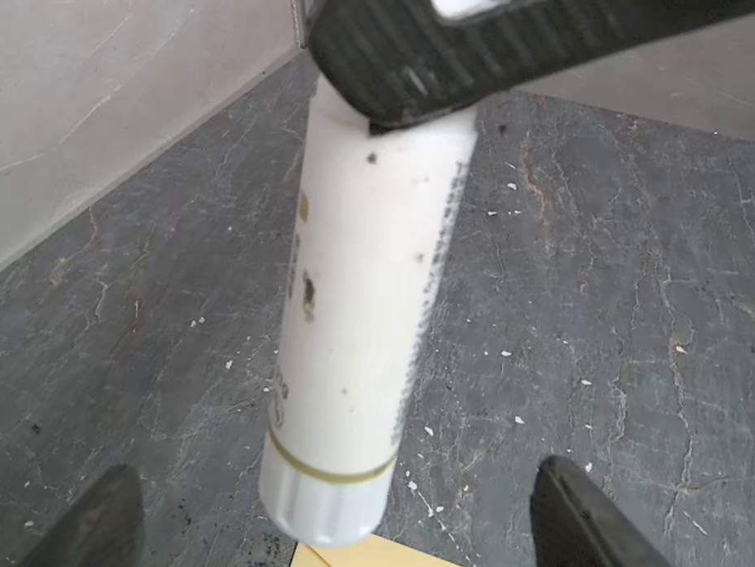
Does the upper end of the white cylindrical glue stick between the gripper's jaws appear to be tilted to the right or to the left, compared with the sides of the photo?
Right.
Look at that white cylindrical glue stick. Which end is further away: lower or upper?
Lower.
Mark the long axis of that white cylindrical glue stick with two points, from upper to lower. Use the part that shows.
(394,93) and (312,545)
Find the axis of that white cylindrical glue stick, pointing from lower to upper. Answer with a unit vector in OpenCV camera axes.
x=0.19, y=-0.88, z=-0.44
